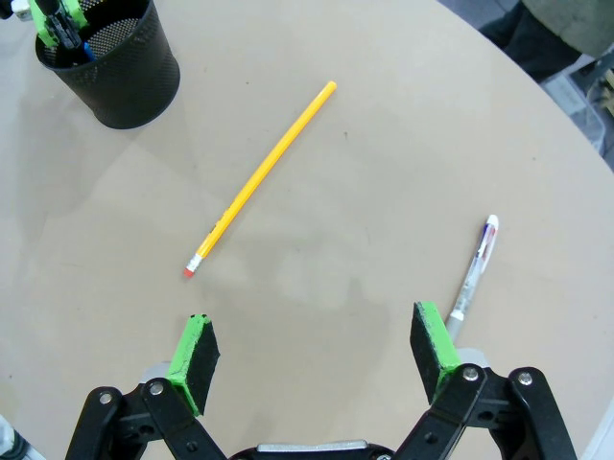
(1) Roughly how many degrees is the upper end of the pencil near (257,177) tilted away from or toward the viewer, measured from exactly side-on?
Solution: 15 degrees away
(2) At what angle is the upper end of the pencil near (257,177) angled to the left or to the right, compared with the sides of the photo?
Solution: 37 degrees right
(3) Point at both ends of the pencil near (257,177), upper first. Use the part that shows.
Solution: (334,82) and (185,276)
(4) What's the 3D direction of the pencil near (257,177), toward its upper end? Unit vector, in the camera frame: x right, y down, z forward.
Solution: [0.56, -0.81, 0.18]
